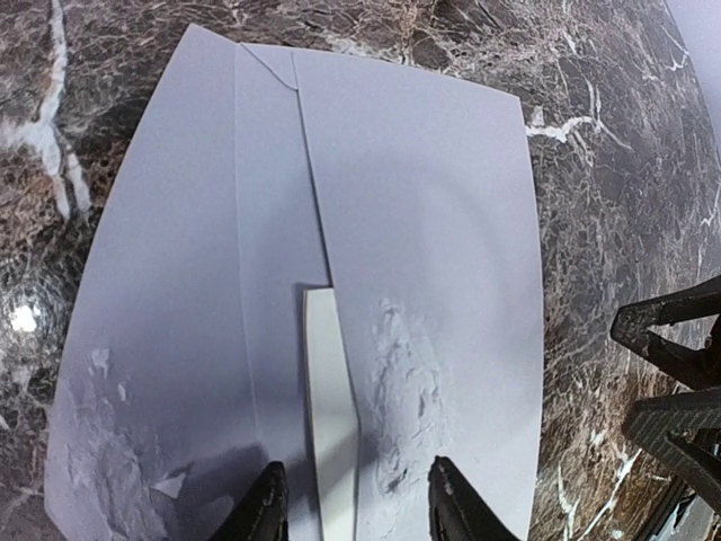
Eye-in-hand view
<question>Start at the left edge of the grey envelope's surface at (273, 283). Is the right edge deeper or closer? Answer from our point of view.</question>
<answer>deeper</answer>
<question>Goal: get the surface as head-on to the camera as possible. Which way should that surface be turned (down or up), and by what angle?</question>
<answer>turn it 1° down</answer>
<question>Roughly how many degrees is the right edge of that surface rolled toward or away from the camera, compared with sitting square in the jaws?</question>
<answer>25° away</answer>
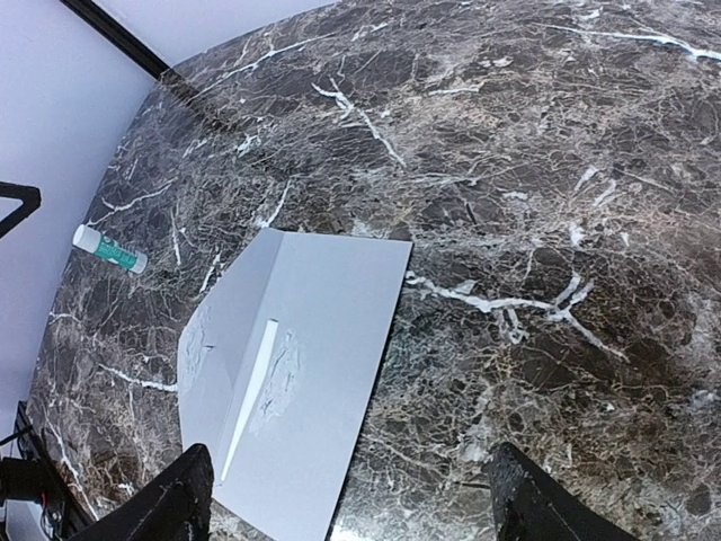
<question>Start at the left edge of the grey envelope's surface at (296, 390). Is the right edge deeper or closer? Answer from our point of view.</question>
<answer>closer</answer>
